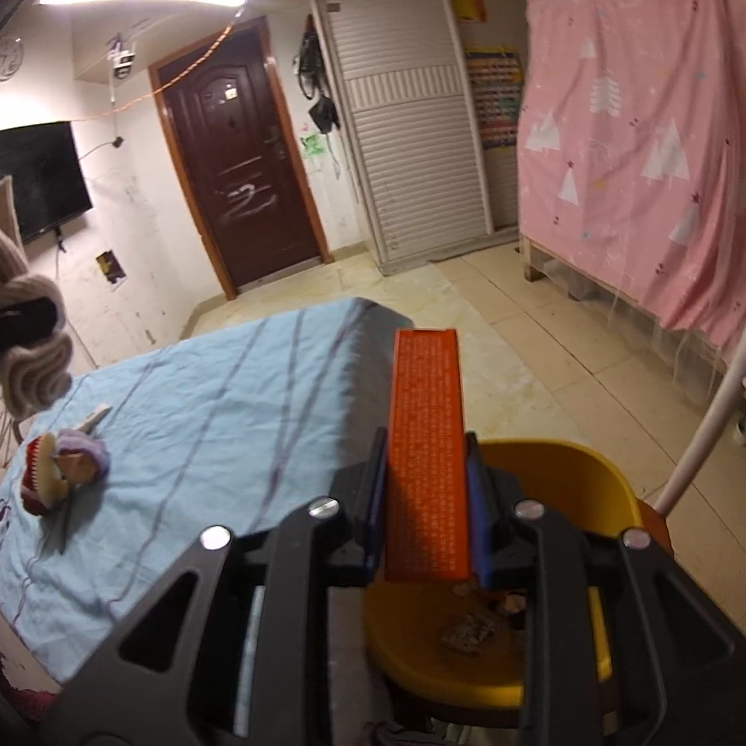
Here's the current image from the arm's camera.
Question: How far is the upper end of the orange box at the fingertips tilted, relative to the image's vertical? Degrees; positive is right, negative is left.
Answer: 0

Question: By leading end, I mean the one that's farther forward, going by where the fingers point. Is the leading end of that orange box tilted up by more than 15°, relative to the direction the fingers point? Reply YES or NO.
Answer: YES

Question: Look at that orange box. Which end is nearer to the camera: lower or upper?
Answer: the lower end

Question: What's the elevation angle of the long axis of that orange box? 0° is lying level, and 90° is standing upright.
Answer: 13°

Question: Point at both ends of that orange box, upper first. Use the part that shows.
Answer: (428, 328) and (428, 582)

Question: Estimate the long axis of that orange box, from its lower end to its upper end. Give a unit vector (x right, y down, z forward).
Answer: [0.09, -0.82, 0.57]

